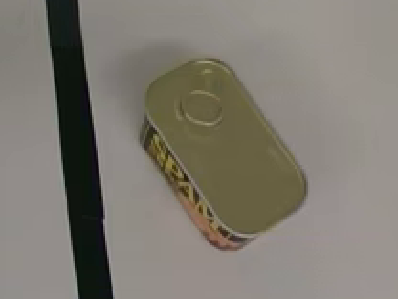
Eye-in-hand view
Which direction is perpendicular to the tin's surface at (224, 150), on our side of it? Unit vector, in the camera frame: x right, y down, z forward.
[0.14, -0.33, -0.93]
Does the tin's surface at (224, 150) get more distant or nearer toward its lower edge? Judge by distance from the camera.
nearer
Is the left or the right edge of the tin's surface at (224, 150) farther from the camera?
right
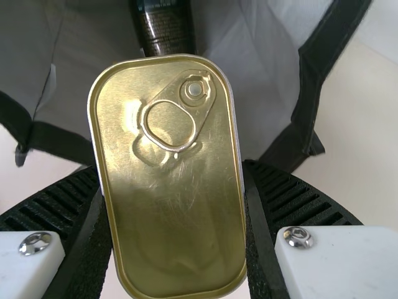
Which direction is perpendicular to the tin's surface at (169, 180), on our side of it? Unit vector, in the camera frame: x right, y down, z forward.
[0.04, 0.03, -1.00]
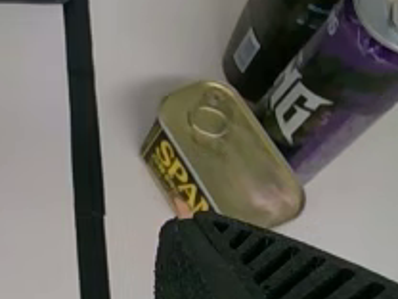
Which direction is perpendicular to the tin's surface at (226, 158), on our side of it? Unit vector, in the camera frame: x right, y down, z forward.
[0.28, -0.46, -0.84]
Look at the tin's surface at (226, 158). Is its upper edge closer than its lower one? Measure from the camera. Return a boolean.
false
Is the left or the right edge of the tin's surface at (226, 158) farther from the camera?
right
